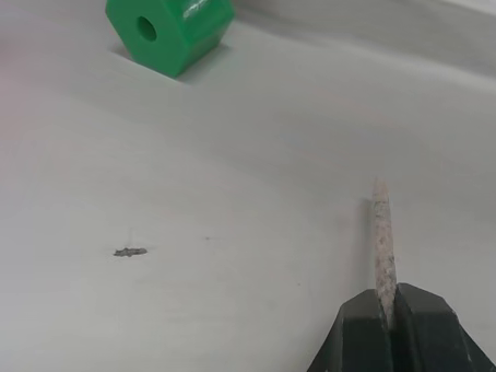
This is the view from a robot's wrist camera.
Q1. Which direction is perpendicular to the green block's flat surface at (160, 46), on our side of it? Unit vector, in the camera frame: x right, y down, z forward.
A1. (-0.46, 0.62, -0.64)

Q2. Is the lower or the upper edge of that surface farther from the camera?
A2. Lower

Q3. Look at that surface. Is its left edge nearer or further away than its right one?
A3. Further away

